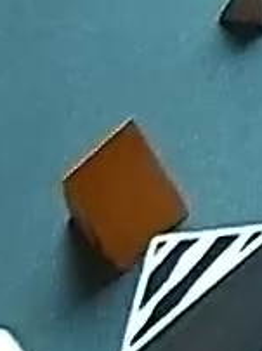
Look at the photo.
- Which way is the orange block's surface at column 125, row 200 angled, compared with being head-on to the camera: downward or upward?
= Down.
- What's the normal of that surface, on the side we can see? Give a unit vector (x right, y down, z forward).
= x=0.42, y=0.44, z=-0.80
